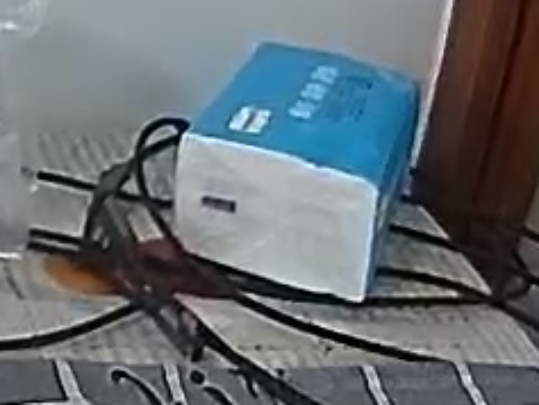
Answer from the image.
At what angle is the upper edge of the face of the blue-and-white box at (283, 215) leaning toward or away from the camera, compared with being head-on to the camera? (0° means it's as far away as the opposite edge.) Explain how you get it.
Normal (right, down, forward): (-0.22, 0.31, -0.93)
Result: Toward by 19°
